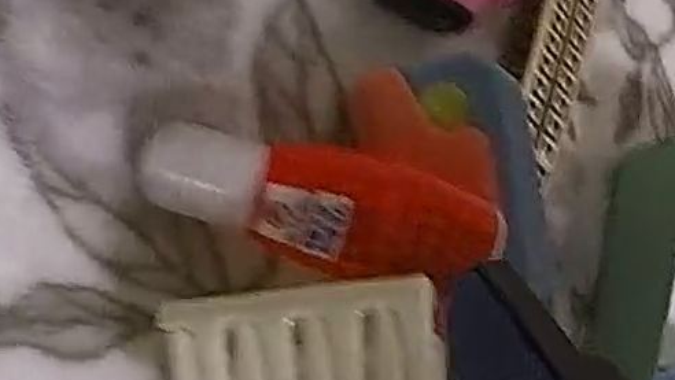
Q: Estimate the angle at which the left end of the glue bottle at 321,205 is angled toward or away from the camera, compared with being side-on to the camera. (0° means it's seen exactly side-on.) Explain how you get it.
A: Ends: left 141,156; right 501,249
Axis, right to left (right, down, forward): (-0.96, -0.25, -0.08)
Result: 4° toward
